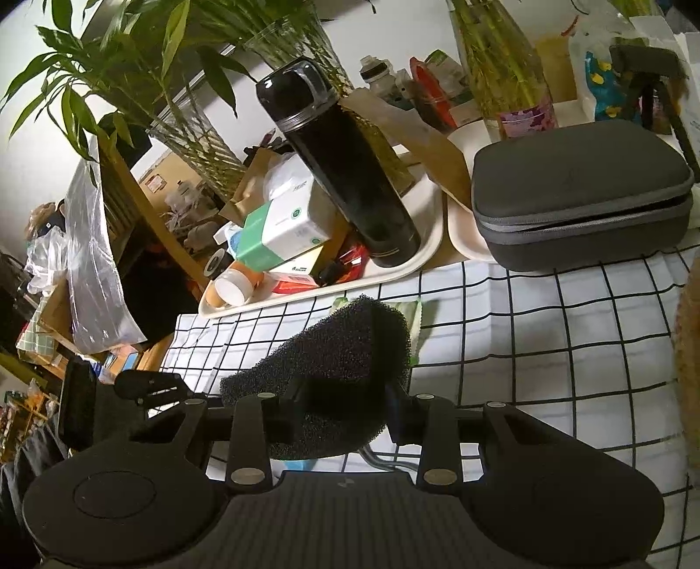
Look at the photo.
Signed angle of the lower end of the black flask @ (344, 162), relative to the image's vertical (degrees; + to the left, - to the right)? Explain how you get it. Ends: lower (407, 260); upper (277, 69)
Result: -34
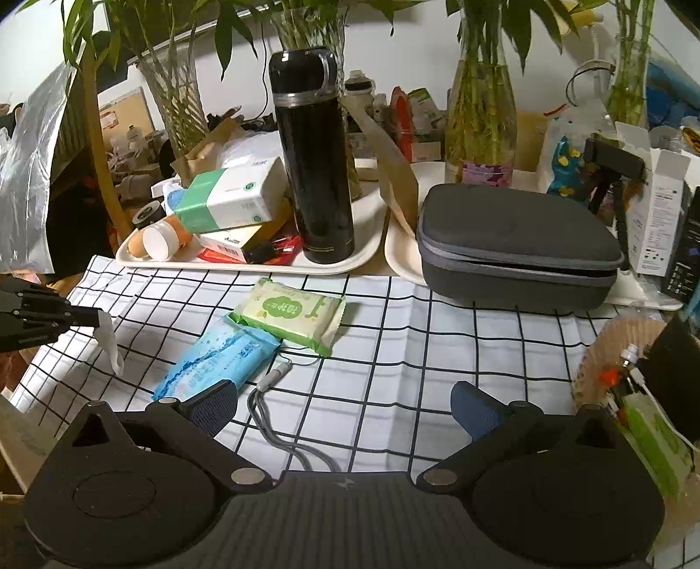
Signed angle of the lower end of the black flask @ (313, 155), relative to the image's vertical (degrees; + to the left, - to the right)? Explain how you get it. Ends: lower (331, 264); upper (297, 48)
Result: -9
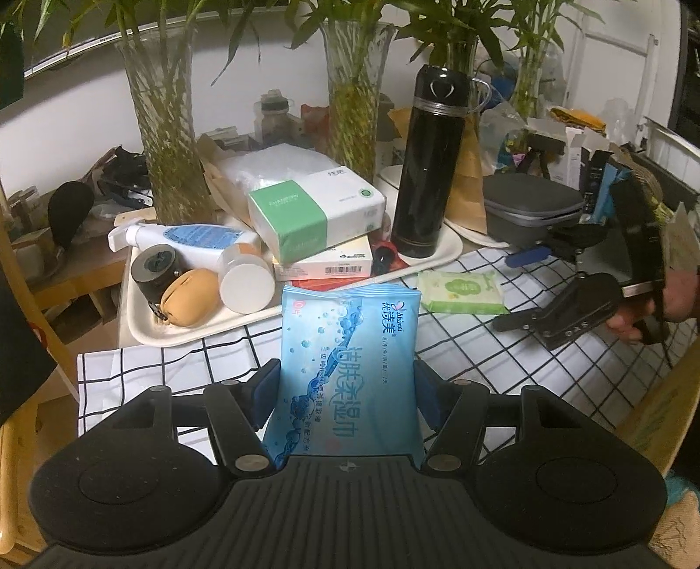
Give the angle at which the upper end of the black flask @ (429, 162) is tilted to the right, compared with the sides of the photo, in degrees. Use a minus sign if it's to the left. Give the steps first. Ends: upper (446, 68); lower (409, 256)
Result: 11
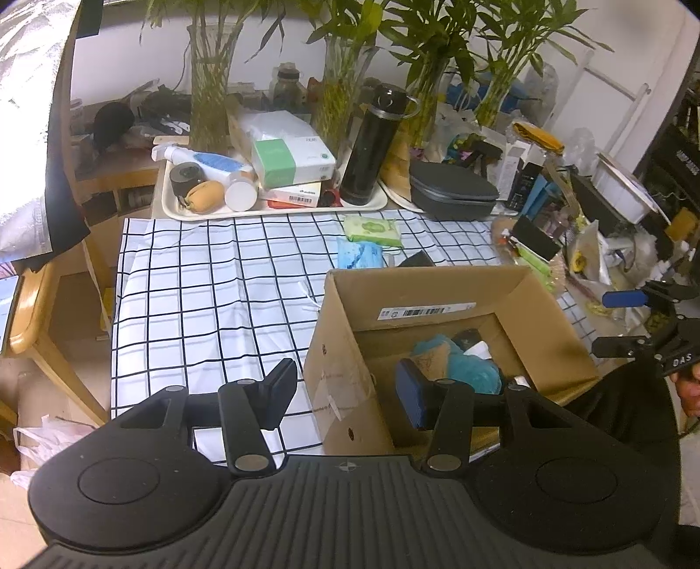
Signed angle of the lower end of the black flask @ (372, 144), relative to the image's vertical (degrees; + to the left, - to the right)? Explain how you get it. Ends: lower (352, 204); upper (393, 85)
Result: 19
